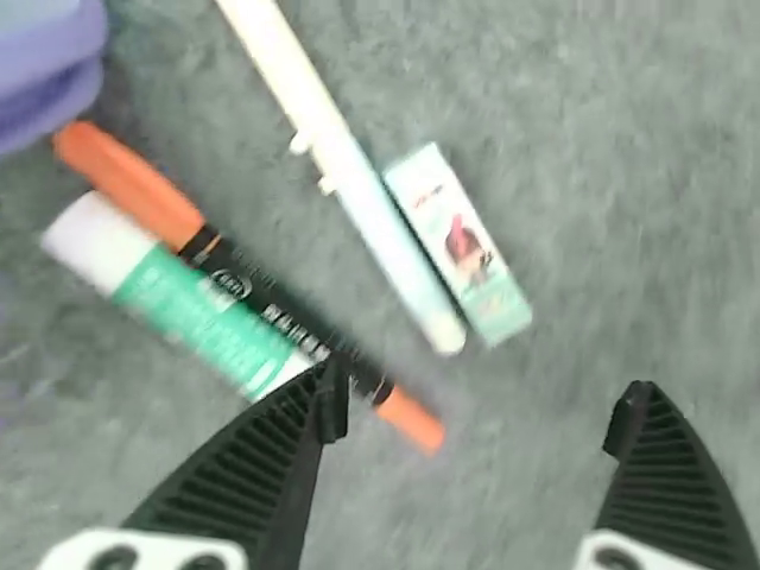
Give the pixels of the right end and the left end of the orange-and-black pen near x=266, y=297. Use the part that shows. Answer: x=443, y=442 and x=61, y=130
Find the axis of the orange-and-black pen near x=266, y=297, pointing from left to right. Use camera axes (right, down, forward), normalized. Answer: x=0.69, y=0.64, z=0.34
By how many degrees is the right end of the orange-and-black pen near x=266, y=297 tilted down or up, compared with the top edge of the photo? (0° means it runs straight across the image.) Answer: down by 39°
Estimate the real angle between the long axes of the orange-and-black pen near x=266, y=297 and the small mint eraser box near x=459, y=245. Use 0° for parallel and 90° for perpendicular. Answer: 14°
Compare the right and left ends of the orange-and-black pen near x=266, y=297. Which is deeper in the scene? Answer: the right end
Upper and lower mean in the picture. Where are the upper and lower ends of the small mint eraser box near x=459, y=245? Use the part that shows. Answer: x=407, y=154 and x=512, y=335
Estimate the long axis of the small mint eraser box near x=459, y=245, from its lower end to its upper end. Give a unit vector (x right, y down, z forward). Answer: x=-0.52, y=-0.80, z=-0.29
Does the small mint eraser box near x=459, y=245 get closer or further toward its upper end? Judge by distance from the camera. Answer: closer
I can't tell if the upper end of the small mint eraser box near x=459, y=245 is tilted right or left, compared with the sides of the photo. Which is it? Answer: left
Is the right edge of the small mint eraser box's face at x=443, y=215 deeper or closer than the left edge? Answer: deeper
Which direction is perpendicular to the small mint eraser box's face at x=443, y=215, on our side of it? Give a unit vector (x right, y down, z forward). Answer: x=0.09, y=0.23, z=-0.97
